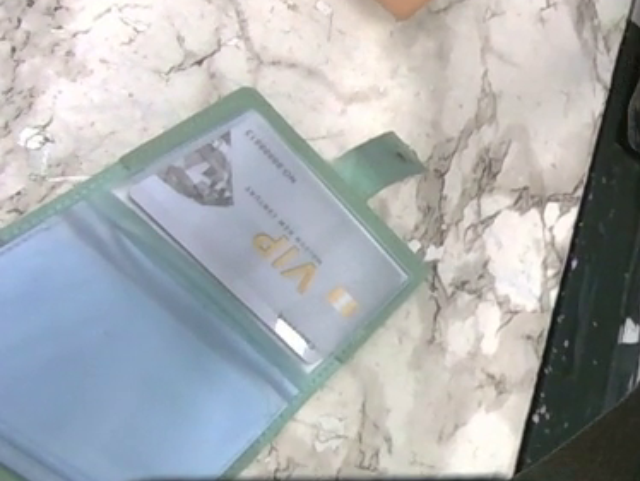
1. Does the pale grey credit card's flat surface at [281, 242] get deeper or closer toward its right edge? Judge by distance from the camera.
deeper
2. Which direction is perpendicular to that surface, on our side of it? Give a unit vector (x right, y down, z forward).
x=0.39, y=-0.25, z=-0.89
